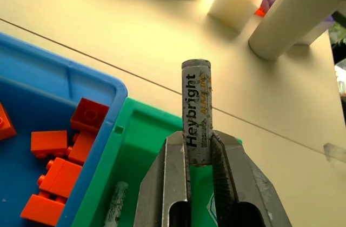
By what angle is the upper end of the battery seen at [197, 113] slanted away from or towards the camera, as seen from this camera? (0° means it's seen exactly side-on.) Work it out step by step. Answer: Ends: upper [195, 59]; lower [199, 165]
Axis, lower to upper (right, down, forward): (-0.03, -0.99, 0.10)
Result: Away by 6 degrees.
